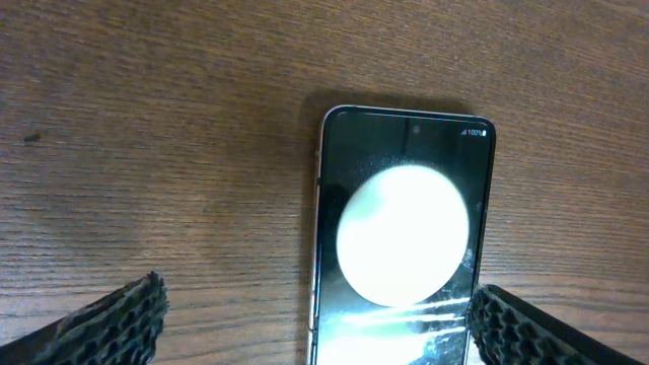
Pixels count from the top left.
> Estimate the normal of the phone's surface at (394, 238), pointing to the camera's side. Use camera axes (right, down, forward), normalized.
x=0.23, y=0.14, z=-0.96
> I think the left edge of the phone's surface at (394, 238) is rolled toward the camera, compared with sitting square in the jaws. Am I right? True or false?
True
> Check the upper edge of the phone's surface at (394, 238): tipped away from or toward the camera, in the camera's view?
Toward
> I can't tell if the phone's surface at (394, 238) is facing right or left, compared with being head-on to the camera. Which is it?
Right
